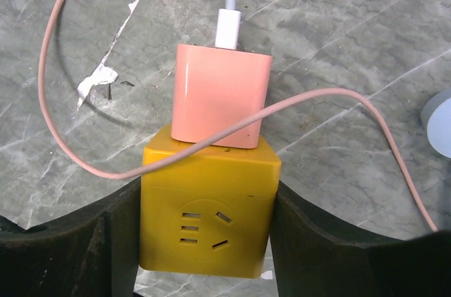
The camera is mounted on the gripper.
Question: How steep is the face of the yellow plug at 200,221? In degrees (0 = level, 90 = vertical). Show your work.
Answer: Normal (right, down, forward): x=0.03, y=0.24, z=-0.97
Up: x=0.00, y=0.28, z=-0.96
Result: 3°.

